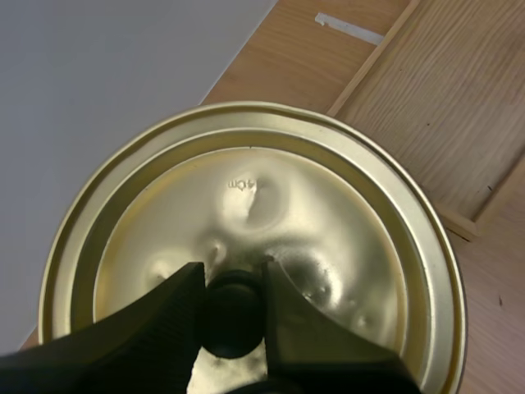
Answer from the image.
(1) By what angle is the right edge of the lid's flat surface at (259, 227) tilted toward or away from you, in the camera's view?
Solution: Toward by 7°.
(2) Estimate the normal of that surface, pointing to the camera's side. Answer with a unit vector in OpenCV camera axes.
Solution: x=-0.12, y=-0.06, z=-0.99
